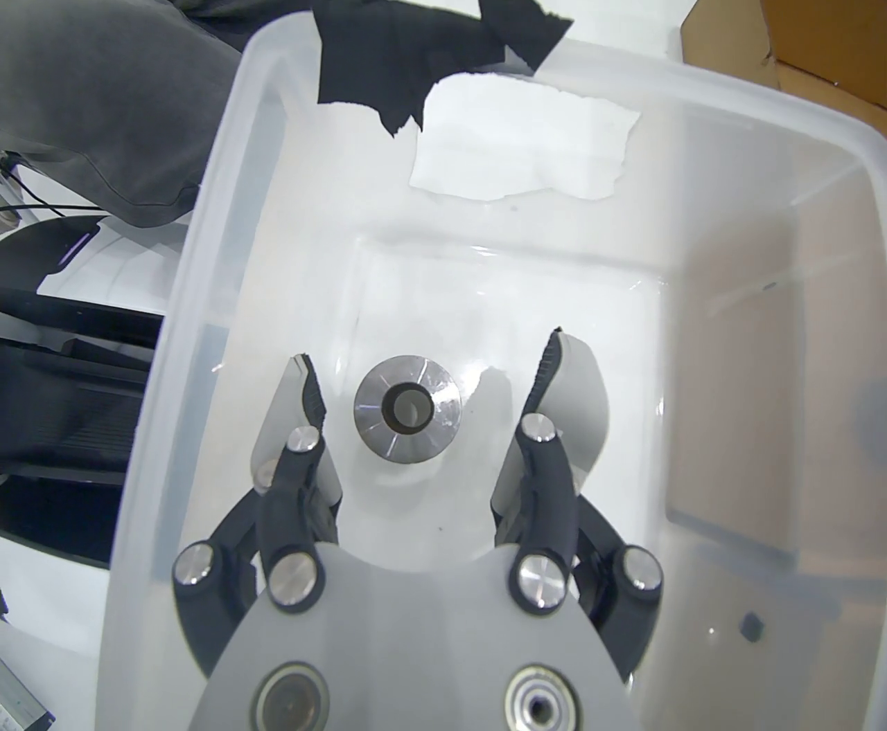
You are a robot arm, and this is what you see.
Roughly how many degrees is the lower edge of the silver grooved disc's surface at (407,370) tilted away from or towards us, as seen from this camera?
Towards us by 7 deg.

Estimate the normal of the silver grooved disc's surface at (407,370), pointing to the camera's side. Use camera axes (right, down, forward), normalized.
x=0.02, y=-0.14, z=-0.99

